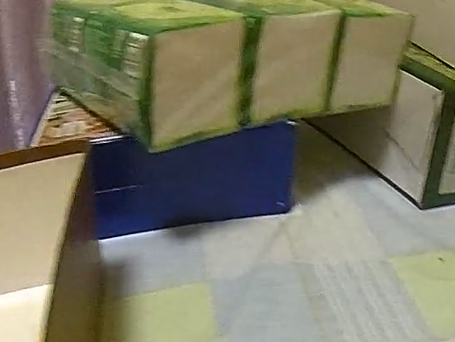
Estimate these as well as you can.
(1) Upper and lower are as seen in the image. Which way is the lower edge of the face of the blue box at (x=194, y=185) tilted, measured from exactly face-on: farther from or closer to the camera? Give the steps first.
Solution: Normal (right, down, forward): [0.13, 0.42, -0.90]
Result: farther from the camera
